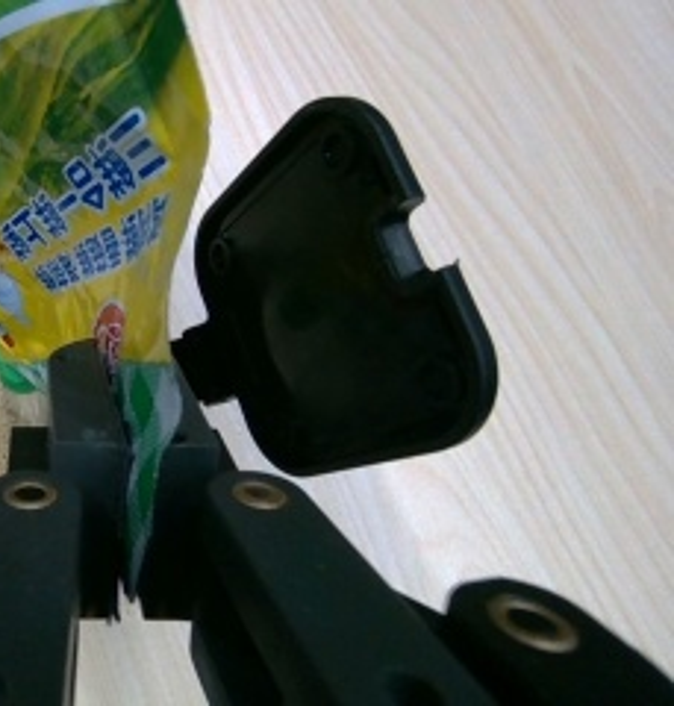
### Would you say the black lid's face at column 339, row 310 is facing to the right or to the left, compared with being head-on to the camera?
left

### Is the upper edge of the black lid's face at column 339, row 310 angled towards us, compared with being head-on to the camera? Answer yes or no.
yes

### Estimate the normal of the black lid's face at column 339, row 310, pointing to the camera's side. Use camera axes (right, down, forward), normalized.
x=-0.76, y=0.18, z=-0.63

